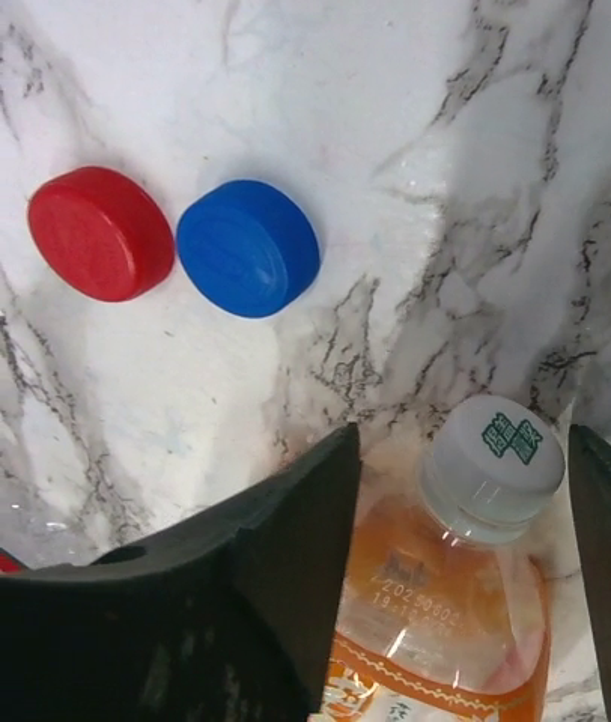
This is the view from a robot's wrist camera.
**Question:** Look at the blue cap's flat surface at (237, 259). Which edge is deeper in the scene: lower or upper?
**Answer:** The lower edge

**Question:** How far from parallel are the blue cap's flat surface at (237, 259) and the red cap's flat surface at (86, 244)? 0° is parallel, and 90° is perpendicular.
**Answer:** 1°

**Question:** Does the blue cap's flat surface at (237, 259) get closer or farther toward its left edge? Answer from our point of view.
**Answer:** Farther

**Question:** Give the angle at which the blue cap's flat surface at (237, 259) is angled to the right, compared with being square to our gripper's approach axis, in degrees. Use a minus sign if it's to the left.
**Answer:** -12

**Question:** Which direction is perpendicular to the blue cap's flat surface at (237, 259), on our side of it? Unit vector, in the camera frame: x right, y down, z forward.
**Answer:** (-0.43, 0.54, -0.72)

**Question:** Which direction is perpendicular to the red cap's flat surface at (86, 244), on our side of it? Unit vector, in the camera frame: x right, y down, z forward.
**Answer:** (-0.42, 0.55, -0.72)

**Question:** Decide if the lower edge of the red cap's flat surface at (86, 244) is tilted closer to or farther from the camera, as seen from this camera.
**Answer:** Farther from the camera

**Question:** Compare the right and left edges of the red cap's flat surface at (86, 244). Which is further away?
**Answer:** The left edge

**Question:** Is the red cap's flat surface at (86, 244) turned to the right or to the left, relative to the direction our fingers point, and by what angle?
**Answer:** To the left by 12°

